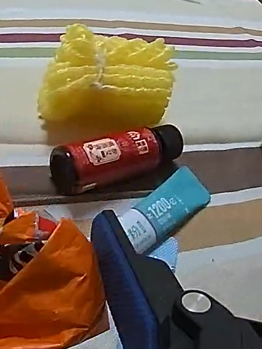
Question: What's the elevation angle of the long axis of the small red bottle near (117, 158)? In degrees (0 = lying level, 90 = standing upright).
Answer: 0°.

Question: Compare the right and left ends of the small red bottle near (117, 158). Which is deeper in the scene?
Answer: The right end.

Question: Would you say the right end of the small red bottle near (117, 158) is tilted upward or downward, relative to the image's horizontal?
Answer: Up.

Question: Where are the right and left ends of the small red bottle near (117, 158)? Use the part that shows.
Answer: (182, 136) and (51, 178)

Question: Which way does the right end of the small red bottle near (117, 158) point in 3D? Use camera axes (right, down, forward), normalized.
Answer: (0.79, -0.26, 0.55)

